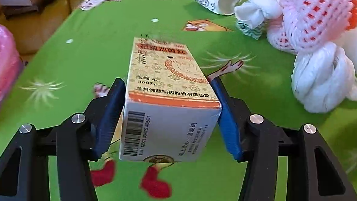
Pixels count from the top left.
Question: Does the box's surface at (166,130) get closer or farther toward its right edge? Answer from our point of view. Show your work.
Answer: Normal (right, down, forward): x=0.17, y=0.61, z=-0.77
Result: Farther

